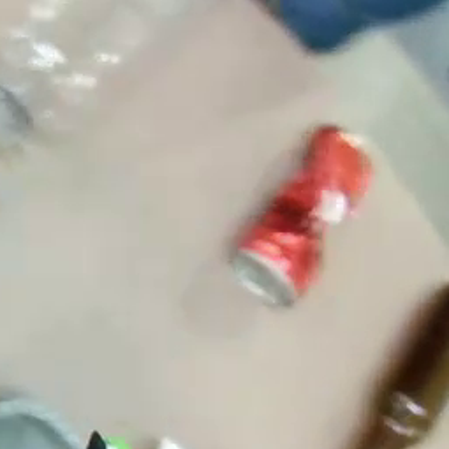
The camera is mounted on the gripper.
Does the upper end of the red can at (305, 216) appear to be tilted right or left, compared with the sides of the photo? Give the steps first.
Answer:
Ends: upper (355, 137); lower (252, 294)
Result: right
